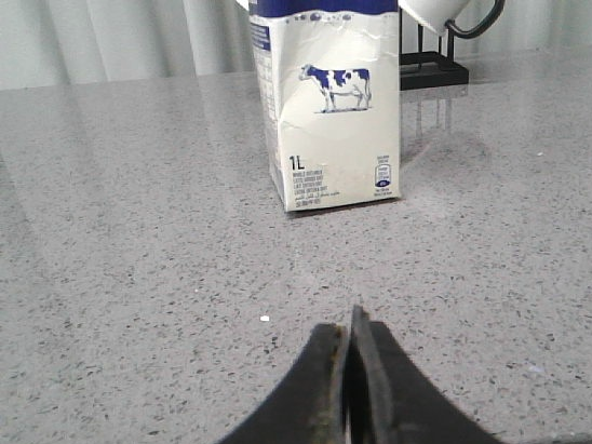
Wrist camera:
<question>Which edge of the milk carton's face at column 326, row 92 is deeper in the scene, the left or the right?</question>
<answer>Right</answer>
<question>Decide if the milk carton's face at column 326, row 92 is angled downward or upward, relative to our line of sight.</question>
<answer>Down</answer>
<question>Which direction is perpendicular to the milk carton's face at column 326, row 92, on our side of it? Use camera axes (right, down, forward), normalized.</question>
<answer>(0.12, 0.43, -0.89)</answer>
